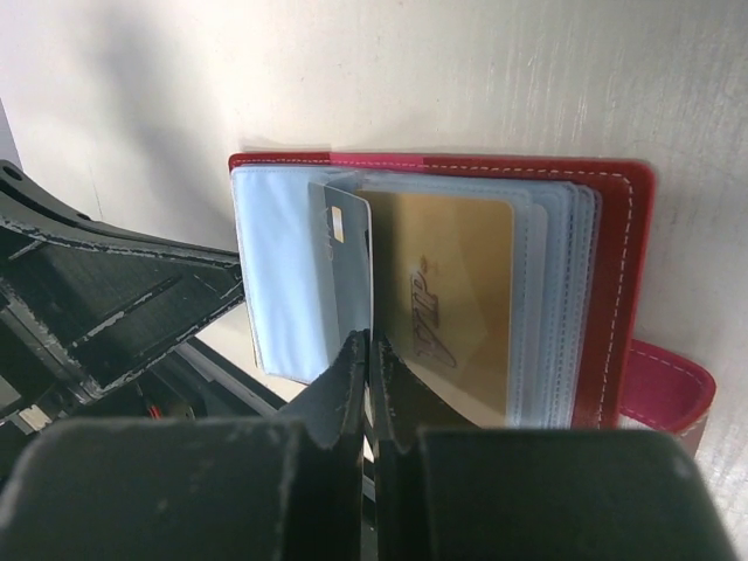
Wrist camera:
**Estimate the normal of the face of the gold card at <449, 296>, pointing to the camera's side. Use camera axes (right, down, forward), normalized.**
(-0.63, 0.29, -0.72)

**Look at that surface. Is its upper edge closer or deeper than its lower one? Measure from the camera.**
Closer

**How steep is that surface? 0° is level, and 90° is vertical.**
0 deg

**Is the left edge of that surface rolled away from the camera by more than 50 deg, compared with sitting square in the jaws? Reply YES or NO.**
NO

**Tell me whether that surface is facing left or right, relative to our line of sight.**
Left

